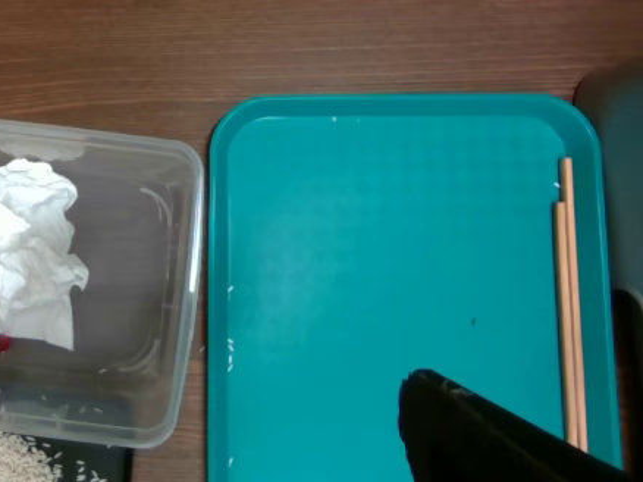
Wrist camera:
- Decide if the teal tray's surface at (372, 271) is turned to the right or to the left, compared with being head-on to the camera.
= right
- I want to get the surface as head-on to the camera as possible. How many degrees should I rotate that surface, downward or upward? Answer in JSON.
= {"turn": "none", "degrees": 0}
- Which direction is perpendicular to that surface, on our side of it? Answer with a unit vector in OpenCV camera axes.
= x=0.26, y=-0.05, z=-0.97
